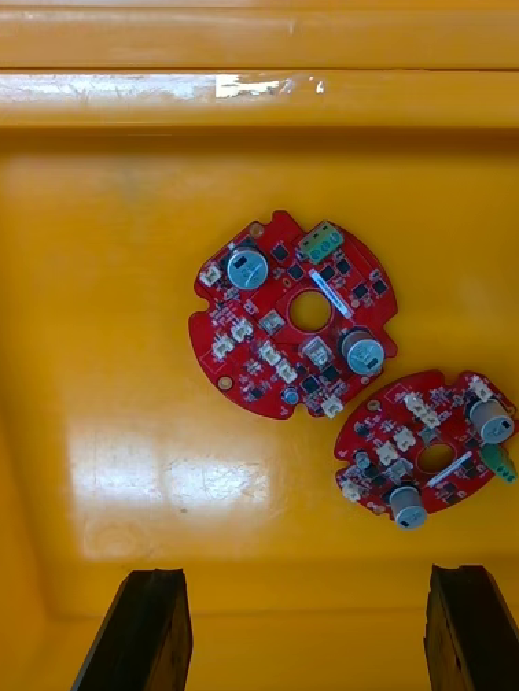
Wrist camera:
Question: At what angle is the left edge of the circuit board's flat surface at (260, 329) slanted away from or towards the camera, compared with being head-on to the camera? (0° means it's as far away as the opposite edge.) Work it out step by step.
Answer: Normal (right, down, forward): (0.06, 0.28, -0.96)
Result: 4° towards the camera

